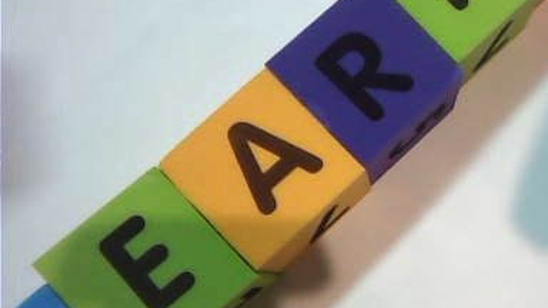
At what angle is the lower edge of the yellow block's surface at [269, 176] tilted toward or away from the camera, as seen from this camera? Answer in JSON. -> {"direction": "toward", "degrees": 9}
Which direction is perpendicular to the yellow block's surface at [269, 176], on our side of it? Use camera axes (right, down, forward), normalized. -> (-0.15, -0.19, -0.97)
